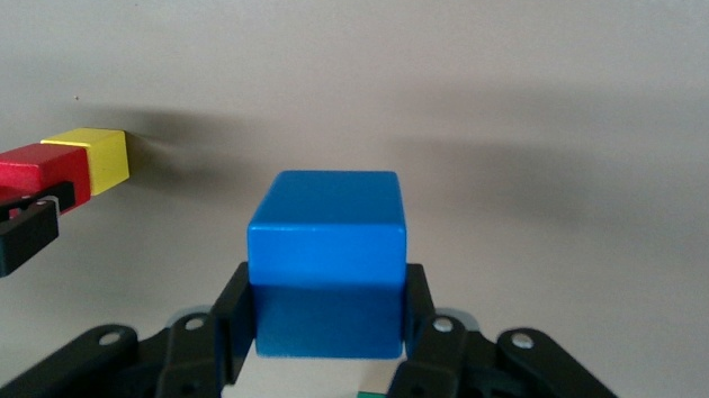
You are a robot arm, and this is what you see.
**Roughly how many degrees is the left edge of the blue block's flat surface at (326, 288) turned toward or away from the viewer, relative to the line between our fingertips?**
away by 1 degree

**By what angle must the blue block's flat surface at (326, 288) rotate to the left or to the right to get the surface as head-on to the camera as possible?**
turn it right by 5 degrees

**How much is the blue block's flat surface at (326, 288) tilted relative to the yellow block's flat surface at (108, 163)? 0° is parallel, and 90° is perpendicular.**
83 degrees

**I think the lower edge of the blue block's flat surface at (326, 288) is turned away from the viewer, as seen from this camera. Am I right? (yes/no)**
yes

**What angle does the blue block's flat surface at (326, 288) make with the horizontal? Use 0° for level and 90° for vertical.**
7 degrees

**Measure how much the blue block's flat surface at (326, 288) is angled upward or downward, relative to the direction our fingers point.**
down by 7 degrees

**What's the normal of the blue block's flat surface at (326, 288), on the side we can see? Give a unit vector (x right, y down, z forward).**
x=-0.02, y=0.38, z=-0.92

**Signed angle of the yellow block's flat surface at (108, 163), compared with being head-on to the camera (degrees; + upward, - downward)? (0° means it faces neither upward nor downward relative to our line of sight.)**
-6

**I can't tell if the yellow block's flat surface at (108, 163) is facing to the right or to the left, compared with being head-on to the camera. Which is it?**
right

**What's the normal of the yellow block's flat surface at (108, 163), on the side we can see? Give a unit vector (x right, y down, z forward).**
x=0.99, y=0.06, z=-0.13

